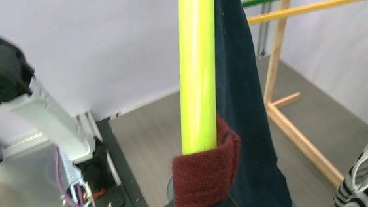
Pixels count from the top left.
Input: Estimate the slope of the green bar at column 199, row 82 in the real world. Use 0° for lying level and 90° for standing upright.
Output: 39 degrees
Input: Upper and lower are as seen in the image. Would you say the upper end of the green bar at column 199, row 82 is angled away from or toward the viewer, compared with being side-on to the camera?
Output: away
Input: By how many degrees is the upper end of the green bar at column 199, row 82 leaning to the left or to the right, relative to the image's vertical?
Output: 1 degree left
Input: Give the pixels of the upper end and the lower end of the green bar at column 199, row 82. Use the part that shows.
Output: column 198, row 0 and column 200, row 154
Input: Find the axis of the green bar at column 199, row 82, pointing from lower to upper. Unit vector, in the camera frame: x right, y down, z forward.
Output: (-0.01, -0.99, 0.15)
